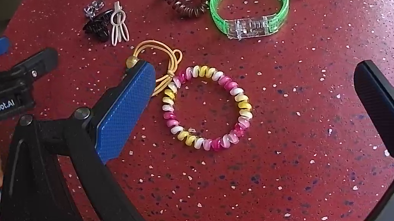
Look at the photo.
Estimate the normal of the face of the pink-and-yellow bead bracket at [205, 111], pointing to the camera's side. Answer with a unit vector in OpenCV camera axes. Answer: (-0.28, -0.29, -0.92)
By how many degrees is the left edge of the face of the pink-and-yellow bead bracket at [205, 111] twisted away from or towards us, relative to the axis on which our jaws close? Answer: 5° away from us
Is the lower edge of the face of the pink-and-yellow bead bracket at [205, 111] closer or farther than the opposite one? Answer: Closer
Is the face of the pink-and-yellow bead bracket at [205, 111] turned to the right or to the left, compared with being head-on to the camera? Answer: To the left
